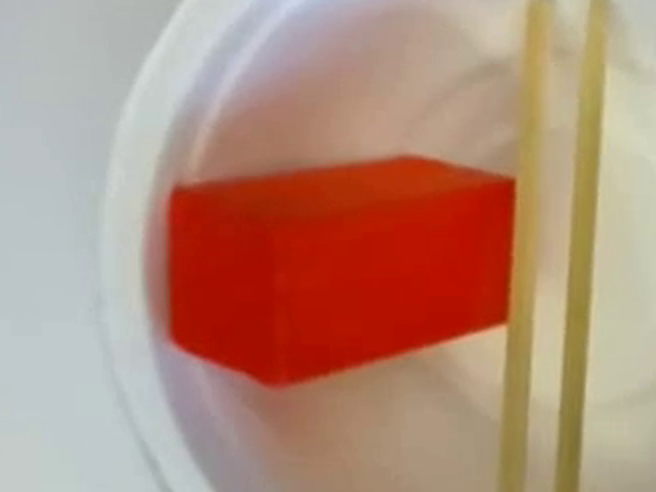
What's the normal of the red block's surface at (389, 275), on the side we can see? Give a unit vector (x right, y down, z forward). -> [0.65, 0.11, -0.76]
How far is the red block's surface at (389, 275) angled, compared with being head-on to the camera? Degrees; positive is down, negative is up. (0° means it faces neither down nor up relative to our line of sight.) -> 9
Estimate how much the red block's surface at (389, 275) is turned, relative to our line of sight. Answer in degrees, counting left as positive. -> -43
